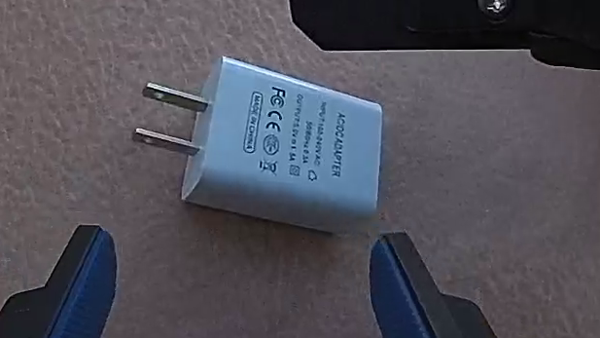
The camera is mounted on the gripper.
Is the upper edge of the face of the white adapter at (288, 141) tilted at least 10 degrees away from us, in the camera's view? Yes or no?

yes

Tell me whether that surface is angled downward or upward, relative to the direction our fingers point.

up

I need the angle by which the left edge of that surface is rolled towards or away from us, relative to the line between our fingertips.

towards by 16 degrees

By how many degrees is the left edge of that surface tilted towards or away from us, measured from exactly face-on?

towards by 22 degrees

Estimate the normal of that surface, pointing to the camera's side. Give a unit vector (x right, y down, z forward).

x=0.38, y=-0.27, z=-0.89

